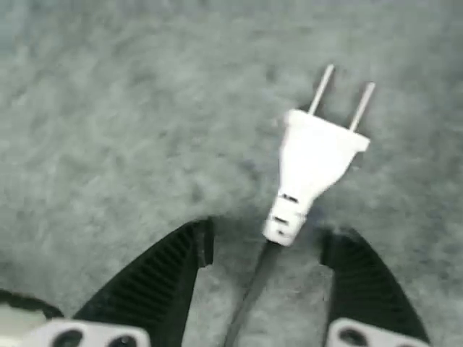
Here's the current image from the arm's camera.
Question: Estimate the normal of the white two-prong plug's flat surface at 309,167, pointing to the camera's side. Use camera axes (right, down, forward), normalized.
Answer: (-0.06, 0.45, -0.89)

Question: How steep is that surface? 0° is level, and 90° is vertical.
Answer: 2°.

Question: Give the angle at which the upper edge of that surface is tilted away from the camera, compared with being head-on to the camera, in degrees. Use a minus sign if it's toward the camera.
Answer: -26

